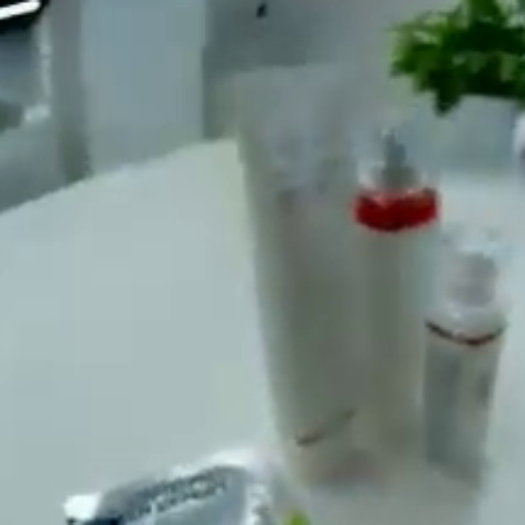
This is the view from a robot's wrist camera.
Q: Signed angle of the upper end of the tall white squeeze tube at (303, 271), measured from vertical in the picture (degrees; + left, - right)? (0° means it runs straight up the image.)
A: 4
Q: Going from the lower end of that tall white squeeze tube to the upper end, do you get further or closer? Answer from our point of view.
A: closer
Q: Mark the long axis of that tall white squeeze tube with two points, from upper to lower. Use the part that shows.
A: (295, 65) and (327, 478)
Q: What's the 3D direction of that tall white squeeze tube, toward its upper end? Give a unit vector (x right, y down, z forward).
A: x=-0.12, y=-0.92, z=-0.36
